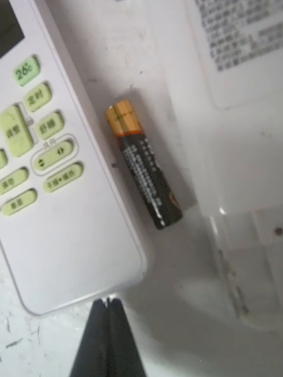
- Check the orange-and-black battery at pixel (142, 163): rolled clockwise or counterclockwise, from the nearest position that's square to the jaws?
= Counterclockwise
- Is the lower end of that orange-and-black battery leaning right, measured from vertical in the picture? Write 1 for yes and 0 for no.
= 1
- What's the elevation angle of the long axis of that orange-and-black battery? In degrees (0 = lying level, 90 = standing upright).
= 0 degrees
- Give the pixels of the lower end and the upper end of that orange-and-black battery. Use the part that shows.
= (170, 225) and (114, 103)
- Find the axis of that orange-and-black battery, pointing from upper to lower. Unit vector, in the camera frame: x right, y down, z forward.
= [0.43, 0.90, 0.03]
